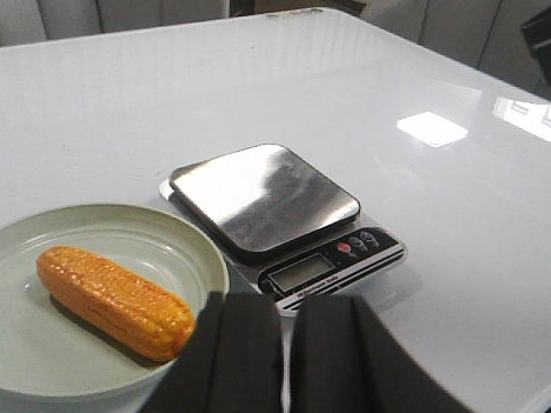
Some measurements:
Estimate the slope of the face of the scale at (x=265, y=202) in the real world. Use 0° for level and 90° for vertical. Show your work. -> Normal (right, down, forward): x=0.10, y=-0.81, z=-0.58
Up: x=0.09, y=-0.81, z=-0.57
Result: 1°
